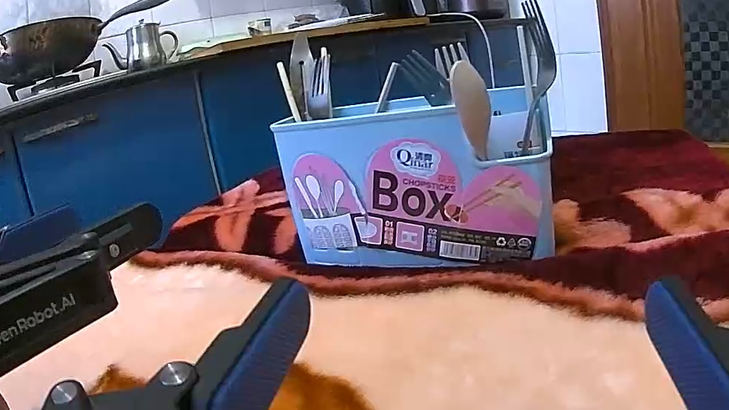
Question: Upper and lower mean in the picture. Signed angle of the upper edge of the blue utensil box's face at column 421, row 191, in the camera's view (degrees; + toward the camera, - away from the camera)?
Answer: 20

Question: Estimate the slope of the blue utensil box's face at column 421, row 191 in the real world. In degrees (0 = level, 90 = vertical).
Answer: 90°

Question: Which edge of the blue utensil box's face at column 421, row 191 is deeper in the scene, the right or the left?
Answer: the left edge

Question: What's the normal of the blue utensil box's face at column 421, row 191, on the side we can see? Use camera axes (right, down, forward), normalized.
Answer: [-0.33, 0.37, -0.87]

